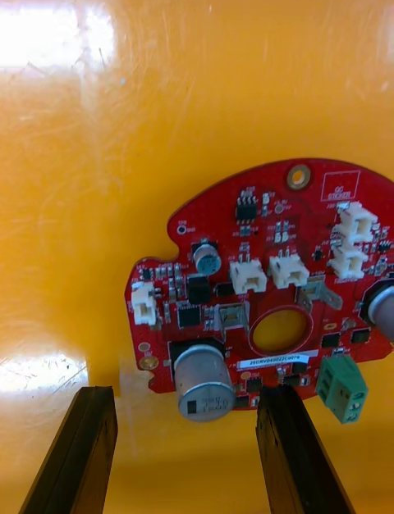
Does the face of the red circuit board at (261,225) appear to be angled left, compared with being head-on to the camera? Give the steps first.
Normal (right, down, forward): [0.16, 0.50, -0.85]
Result: Nope.
